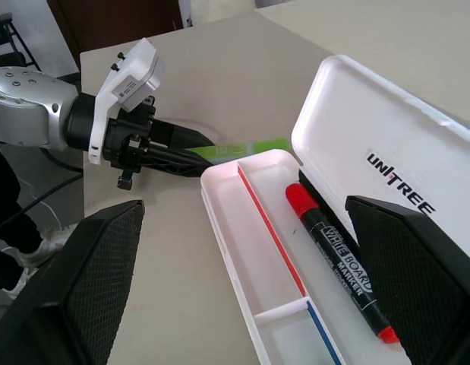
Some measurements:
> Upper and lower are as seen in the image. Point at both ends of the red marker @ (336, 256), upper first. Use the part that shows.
(290, 185) and (393, 344)
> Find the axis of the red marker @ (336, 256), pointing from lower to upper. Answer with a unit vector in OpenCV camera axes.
x=-0.29, y=-0.65, z=0.70
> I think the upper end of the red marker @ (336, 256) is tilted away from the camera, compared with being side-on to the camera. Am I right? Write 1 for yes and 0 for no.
1
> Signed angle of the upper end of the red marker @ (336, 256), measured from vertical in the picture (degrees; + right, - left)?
-33
